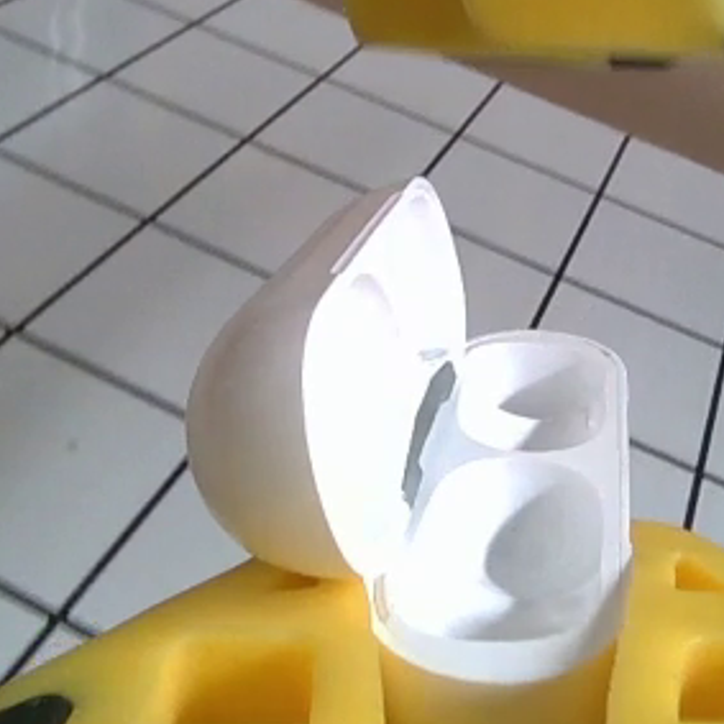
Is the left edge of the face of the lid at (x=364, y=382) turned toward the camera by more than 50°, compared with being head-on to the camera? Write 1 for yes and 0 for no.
1

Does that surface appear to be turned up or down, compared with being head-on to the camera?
up

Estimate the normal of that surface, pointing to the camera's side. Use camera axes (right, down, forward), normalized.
x=0.93, y=-0.17, z=-0.33

